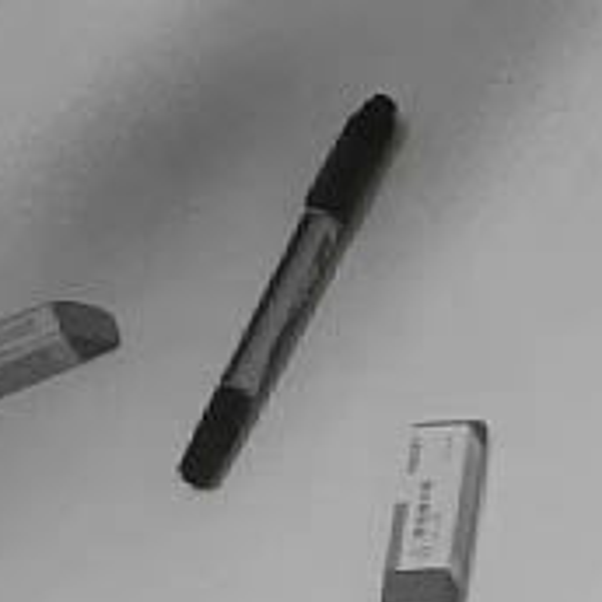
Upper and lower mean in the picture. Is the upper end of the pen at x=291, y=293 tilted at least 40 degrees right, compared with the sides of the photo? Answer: nope
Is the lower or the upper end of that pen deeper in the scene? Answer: the upper end
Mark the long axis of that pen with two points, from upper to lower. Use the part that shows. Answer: x=388, y=99 and x=195, y=485
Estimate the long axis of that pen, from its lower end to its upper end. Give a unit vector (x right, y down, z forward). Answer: [0.37, -0.74, 0.56]
